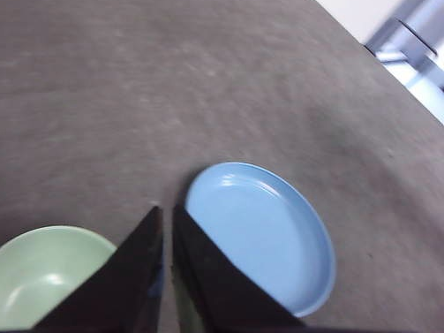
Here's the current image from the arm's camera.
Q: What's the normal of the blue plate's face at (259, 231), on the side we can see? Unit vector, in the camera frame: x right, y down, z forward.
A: [0.44, -0.57, -0.70]
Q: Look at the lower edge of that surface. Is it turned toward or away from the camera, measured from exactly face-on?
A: Toward
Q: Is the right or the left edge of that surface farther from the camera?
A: Right
